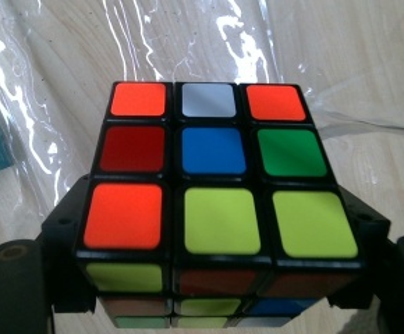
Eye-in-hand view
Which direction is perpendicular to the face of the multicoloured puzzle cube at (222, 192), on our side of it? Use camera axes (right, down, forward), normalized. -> [0.08, -0.61, -0.79]
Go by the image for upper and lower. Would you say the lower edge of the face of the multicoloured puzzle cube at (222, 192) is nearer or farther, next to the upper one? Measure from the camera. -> Nearer.
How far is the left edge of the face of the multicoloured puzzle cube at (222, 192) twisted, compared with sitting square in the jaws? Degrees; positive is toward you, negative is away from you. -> 0
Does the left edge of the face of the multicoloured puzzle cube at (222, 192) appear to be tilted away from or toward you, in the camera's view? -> Toward.
